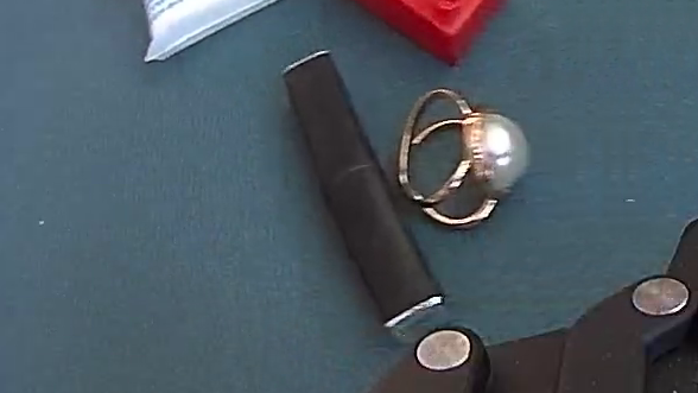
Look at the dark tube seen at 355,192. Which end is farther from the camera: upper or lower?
Upper.
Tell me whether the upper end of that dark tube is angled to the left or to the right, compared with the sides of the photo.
Left.
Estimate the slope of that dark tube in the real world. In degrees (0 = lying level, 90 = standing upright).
0 deg.
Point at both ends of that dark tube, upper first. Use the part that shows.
307,57 and 417,321
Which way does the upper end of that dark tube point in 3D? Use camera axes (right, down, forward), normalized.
[-0.33, -0.80, 0.50]
